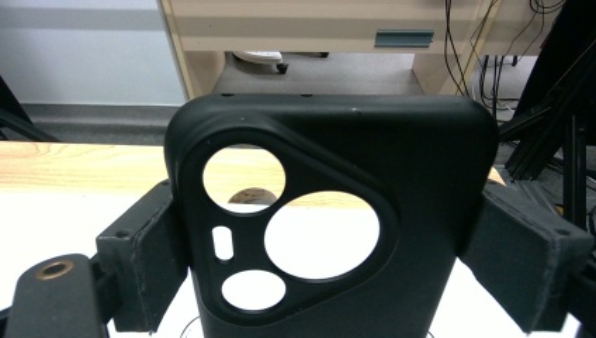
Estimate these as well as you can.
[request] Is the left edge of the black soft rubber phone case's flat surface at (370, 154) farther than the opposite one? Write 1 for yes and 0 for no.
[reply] 0
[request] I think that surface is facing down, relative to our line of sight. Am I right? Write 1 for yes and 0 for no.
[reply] 1
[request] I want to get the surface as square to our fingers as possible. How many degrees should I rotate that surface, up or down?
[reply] Turn it up by 5°
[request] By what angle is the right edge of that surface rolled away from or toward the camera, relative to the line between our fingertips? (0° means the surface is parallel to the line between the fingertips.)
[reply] Away by 4°
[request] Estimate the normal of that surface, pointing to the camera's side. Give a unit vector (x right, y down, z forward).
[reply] [0.08, 0.40, -0.91]
